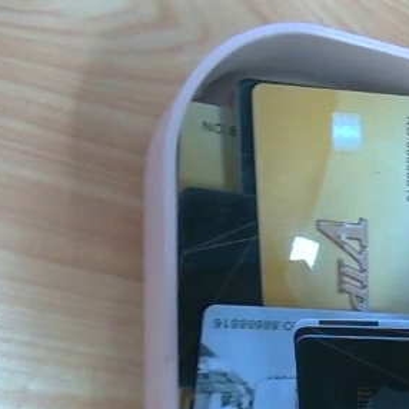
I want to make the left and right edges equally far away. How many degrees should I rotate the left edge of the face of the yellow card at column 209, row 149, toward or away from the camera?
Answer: turn it 5 degrees toward the camera
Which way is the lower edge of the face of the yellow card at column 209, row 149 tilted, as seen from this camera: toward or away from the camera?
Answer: toward
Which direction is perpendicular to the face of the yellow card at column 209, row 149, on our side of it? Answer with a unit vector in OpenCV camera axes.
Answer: [-0.09, -0.10, -0.99]
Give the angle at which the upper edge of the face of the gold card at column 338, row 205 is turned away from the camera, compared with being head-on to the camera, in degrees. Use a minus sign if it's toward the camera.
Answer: -1
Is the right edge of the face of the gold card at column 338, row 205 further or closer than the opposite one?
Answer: further
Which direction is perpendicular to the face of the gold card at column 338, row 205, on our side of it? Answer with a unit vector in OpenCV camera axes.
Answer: [0.20, 0.02, -0.98]
